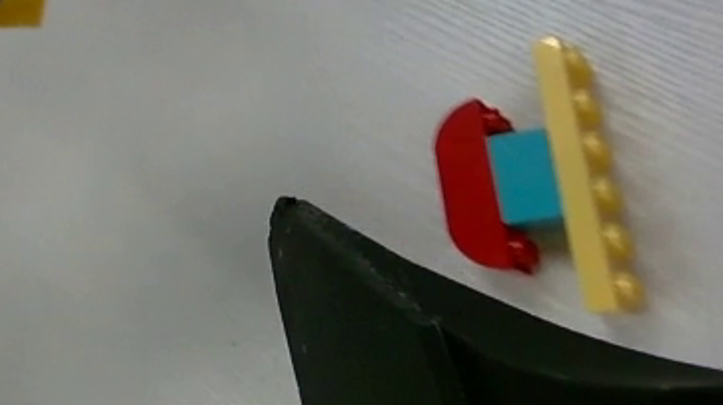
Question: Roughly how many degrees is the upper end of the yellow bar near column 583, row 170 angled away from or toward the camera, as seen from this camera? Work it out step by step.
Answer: Ends: upper column 552, row 37; lower column 615, row 311
Axis, lower to upper (right, down, forward): x=-0.11, y=-0.98, z=0.18
Result: away by 11°

